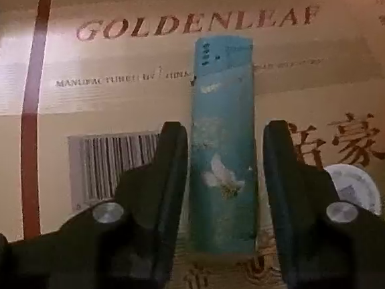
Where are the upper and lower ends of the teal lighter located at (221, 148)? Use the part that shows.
(220, 35) and (223, 261)
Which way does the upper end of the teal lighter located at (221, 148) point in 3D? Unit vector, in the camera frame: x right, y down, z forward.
[0.02, -0.94, 0.33]
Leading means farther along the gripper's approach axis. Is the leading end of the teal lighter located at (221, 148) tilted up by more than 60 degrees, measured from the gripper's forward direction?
no
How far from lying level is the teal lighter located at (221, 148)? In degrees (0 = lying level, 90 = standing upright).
7 degrees
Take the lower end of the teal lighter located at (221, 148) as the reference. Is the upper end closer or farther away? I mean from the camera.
farther away
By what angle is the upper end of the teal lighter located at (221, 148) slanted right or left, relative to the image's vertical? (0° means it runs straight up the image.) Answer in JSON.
{"direction": "left", "degrees": 1}
